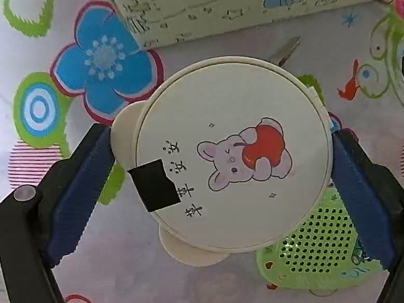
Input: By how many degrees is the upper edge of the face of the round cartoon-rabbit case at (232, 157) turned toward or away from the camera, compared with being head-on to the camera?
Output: toward the camera by 5 deg
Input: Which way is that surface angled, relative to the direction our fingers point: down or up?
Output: up
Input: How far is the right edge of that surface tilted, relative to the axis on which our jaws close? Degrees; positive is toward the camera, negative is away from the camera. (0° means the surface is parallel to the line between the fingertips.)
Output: 1
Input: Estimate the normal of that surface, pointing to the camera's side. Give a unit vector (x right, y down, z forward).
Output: [-0.06, 0.07, -1.00]
